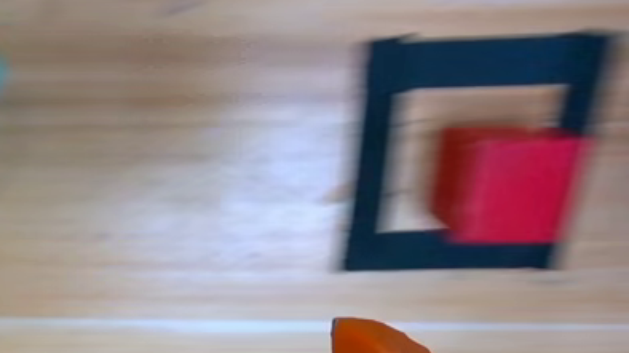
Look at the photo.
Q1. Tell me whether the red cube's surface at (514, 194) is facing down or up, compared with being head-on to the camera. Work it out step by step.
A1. Normal (right, down, forward): x=0.20, y=0.23, z=-0.95
Result: Down.

